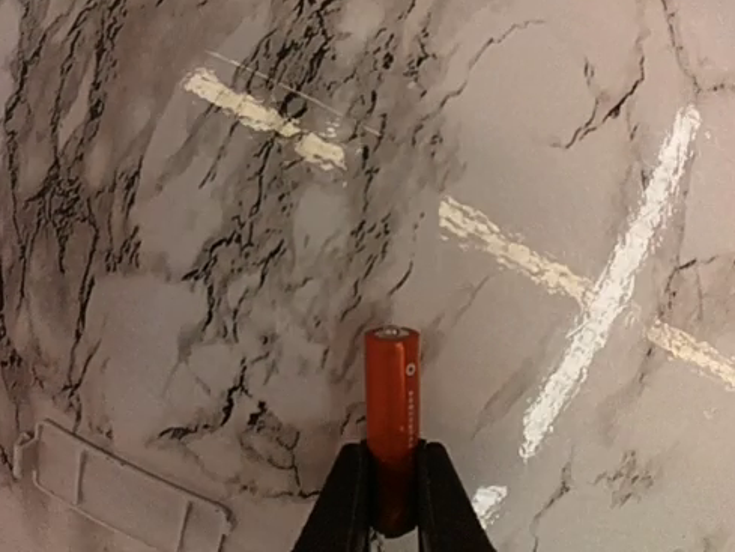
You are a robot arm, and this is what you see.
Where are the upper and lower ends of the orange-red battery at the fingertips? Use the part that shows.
392,327 and 391,536
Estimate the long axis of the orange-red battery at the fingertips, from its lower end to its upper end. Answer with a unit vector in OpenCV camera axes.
(0.00, -0.99, -0.13)
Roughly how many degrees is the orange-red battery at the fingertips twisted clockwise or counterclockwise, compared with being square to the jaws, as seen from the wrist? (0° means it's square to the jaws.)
1° CW
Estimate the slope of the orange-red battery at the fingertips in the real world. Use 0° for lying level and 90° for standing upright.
2°
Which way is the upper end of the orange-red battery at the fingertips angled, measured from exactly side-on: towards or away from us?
Towards
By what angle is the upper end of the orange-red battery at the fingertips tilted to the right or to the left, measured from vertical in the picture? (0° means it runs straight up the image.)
0°
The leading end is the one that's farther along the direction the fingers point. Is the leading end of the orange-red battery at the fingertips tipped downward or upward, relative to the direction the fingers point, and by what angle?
65° up
